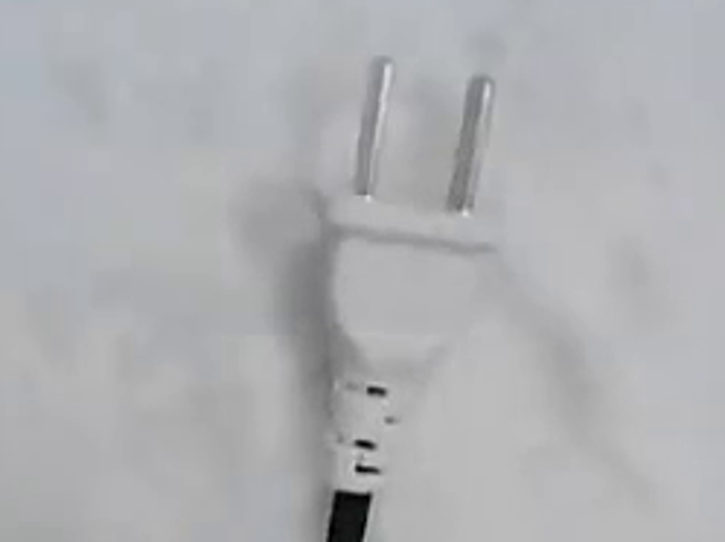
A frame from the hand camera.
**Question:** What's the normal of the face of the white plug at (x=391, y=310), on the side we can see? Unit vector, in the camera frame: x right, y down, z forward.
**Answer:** x=-0.13, y=0.09, z=-0.99

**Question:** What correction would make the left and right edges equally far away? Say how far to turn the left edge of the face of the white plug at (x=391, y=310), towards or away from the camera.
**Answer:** turn it 7° towards the camera

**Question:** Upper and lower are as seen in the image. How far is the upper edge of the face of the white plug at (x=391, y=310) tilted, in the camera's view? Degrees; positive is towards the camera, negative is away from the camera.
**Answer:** 7

